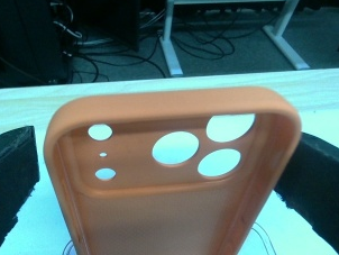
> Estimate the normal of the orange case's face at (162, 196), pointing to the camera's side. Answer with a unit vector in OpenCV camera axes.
[0.22, 0.59, -0.77]
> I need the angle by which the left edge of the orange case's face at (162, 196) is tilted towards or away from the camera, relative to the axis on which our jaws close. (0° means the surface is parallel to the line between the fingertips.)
5° towards the camera
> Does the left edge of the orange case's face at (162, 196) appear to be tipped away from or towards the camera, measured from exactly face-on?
towards the camera
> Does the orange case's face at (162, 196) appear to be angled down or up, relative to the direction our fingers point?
down
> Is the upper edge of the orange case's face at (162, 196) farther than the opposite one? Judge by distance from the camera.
no
